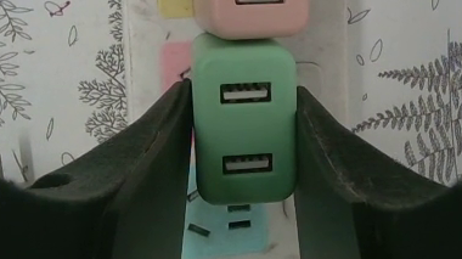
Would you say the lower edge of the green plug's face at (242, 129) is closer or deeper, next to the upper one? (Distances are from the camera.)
Deeper.
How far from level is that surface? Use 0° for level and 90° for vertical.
7 deg.
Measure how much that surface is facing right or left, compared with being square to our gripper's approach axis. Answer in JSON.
{"direction": "right", "degrees": 4}
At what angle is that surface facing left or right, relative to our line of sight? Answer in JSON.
{"direction": "right", "degrees": 3}
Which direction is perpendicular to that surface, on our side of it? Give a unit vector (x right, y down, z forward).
x=0.02, y=0.27, z=-0.96
